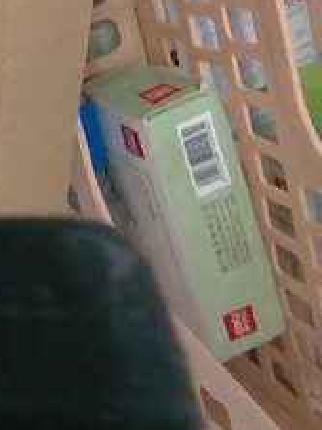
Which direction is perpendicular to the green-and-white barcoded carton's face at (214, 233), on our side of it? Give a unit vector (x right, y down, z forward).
[0.52, 0.34, -0.78]
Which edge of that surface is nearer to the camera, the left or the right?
The left edge.
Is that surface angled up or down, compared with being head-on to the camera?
Down.
